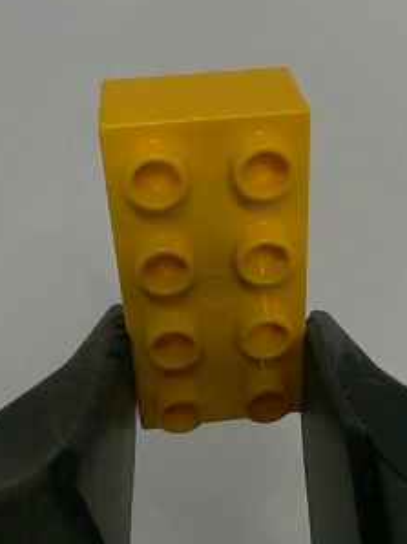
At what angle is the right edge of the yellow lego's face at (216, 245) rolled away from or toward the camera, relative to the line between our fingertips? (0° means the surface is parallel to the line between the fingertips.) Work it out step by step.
Normal (right, down, forward): (0.11, 0.54, -0.83)
Line between the fingertips: (1.00, -0.01, -0.04)
Result: Away by 8°

